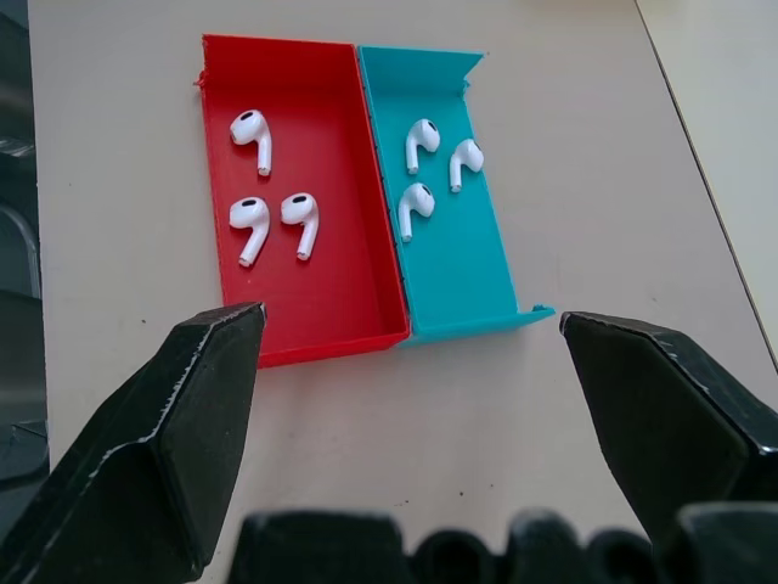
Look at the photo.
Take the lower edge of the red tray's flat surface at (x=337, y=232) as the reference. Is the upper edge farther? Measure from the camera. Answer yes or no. Yes
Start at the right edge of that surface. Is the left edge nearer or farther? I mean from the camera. Nearer
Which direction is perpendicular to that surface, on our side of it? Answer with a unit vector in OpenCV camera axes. x=0.27, y=-0.29, z=-0.92
